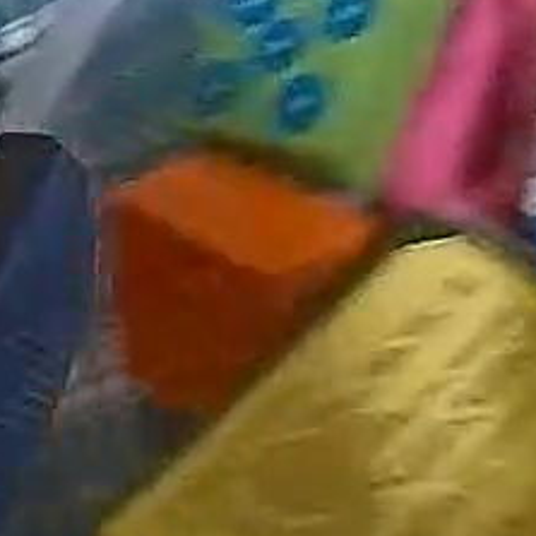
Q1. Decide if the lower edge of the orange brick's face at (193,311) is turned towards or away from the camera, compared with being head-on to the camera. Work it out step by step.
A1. Normal (right, down, forward): (-0.69, 0.35, -0.63)
Result: Away.

